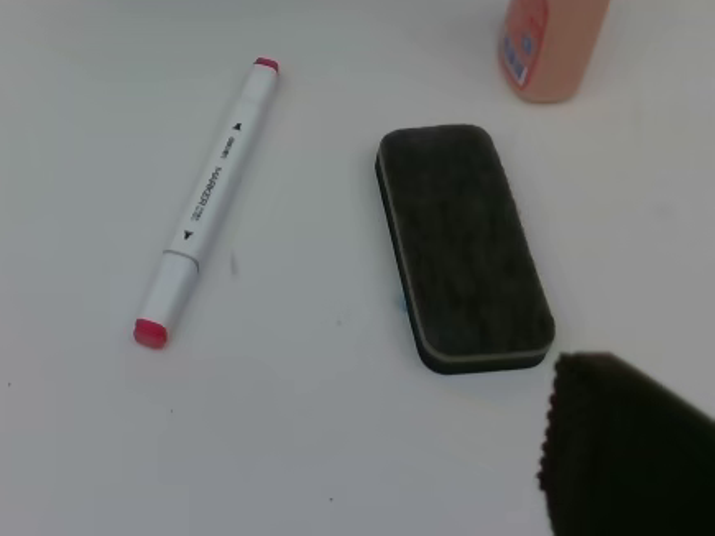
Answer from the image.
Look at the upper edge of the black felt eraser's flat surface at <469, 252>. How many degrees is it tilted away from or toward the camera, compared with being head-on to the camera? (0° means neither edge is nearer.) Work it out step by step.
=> Normal (right, down, forward): x=0.10, y=-0.50, z=-0.86
Result: Away by 32°.
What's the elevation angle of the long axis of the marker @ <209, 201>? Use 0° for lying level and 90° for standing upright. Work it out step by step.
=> Ends: upper <272, 60>; lower <144, 345>
Axis, lower to upper (right, down, forward): x=0.27, y=-0.82, z=0.51
Up: x=0.11, y=-0.50, z=-0.86
Result: 0°.
